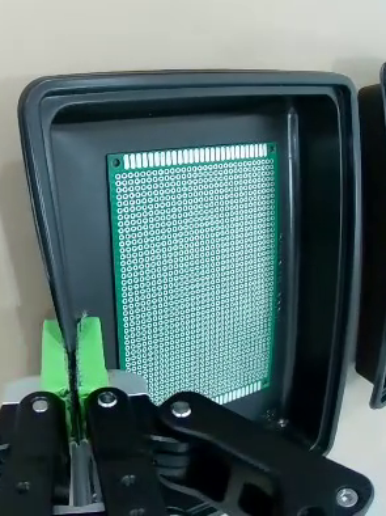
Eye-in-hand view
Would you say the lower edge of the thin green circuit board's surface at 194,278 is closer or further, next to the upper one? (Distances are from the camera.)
further
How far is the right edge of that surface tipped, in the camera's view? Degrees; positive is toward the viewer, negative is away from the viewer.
-34
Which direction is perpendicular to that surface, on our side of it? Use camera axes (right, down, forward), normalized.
(0.54, 0.23, -0.81)
